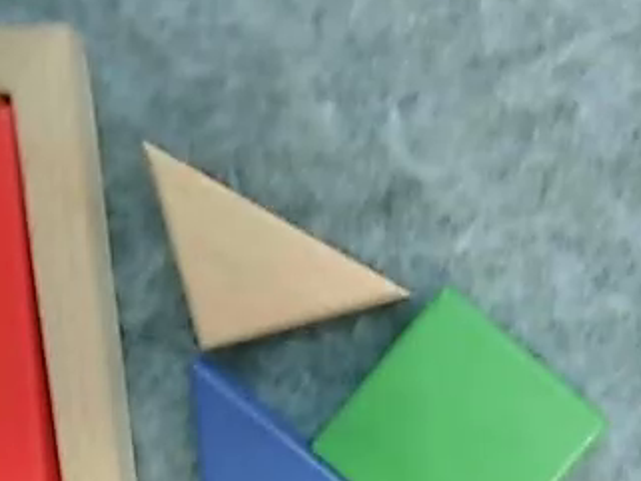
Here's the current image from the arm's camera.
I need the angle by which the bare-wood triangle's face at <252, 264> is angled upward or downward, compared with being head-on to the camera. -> 5 degrees up
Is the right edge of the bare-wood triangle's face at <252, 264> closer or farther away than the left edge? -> Closer
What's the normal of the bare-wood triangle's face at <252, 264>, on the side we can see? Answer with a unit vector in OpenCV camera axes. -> [-0.08, -0.11, -0.99]
